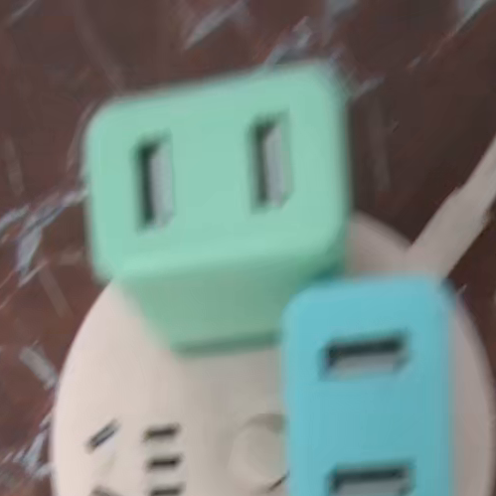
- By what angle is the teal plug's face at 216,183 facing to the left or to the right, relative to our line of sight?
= left by 13°
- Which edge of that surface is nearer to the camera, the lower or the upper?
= lower
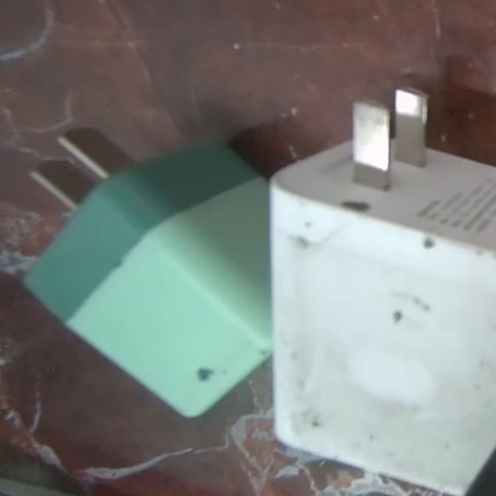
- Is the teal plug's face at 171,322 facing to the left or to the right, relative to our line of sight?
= left
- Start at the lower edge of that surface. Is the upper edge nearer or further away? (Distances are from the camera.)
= nearer
